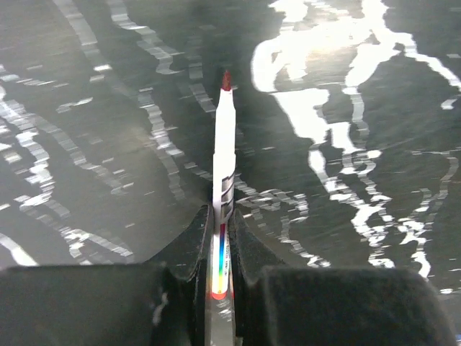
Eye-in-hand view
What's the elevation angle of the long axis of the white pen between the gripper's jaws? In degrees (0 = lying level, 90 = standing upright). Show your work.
Ends: lower (218, 299); upper (227, 71)
Axis, upper to lower (right, down, forward): (-0.05, 0.91, 0.42)
Up: (0.00, 0.57, -0.82)
Result: 10°
